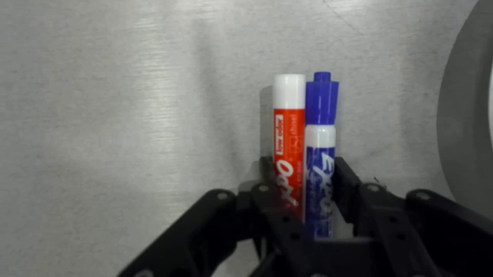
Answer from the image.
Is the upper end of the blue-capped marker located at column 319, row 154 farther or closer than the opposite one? closer
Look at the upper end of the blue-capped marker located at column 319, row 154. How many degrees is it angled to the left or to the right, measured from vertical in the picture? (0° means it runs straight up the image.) to the right by 2 degrees
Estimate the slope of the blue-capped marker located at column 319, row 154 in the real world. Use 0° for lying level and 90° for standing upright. 4 degrees
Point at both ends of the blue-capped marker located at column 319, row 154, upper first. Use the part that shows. column 321, row 71 and column 316, row 239
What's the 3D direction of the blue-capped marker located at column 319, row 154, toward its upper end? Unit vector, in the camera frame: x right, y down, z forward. (0.01, -1.00, -0.09)
